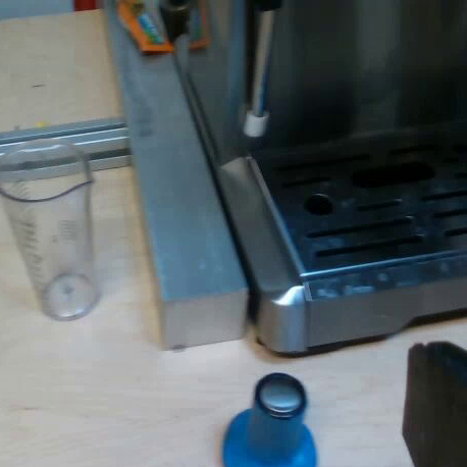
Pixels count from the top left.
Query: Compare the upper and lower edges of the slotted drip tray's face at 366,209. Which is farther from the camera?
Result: Upper
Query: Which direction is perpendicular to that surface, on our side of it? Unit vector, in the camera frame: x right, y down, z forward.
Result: x=0.07, y=-0.70, z=-0.71
